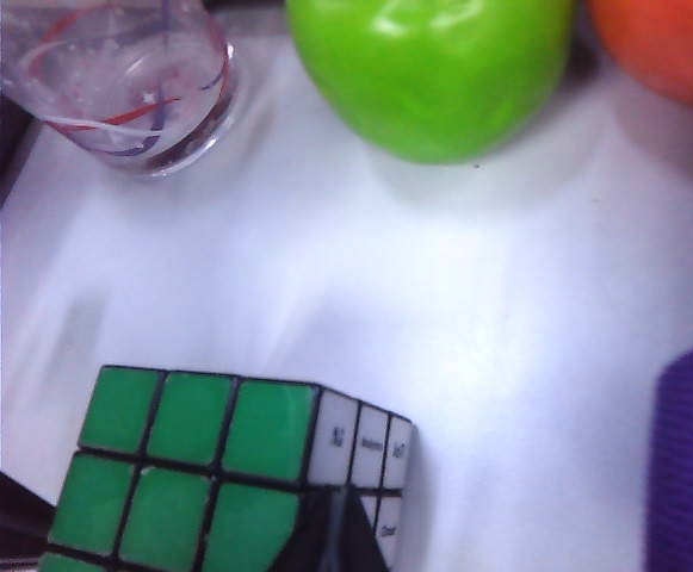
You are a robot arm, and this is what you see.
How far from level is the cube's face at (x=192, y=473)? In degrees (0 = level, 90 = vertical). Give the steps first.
Normal (right, down, forward): (-0.37, -0.33, -0.87)
Up: (-0.38, -0.37, -0.85)
Result: 2°
